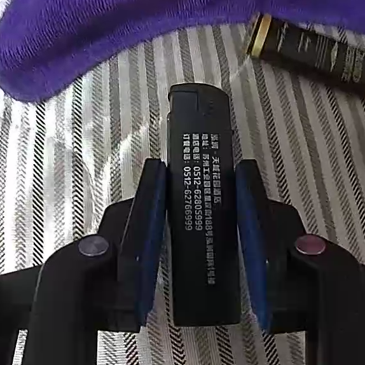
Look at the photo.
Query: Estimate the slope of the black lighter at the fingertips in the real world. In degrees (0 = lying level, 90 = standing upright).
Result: 1°
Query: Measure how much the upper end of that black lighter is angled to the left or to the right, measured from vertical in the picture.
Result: left by 2°
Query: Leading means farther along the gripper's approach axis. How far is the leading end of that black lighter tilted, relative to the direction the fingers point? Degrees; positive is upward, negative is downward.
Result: 44
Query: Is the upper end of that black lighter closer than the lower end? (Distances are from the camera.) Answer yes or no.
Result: no
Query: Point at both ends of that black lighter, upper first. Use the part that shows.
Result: (198, 82) and (207, 326)
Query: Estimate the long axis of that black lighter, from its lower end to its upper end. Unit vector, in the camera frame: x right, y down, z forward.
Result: x=-0.02, y=-0.97, z=0.25
